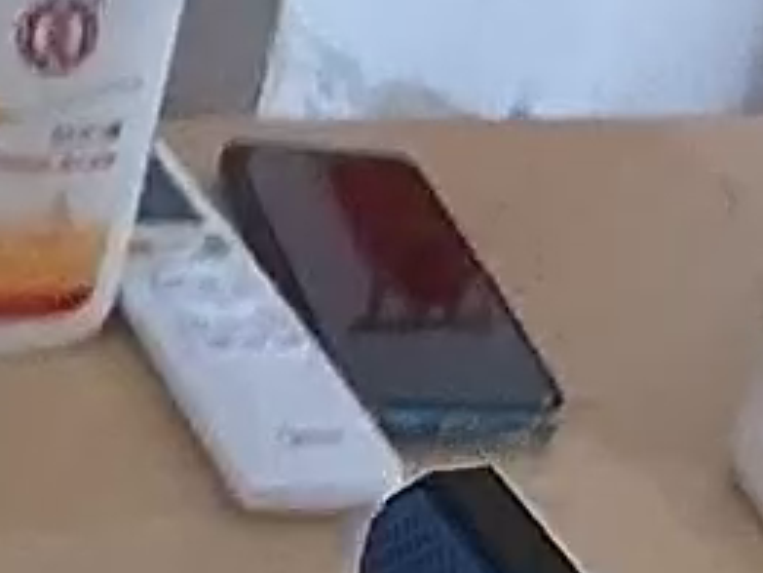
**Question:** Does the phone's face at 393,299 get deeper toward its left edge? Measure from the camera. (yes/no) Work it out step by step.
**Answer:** Normal (right, down, forward): (0.26, -0.84, -0.47)
Result: no

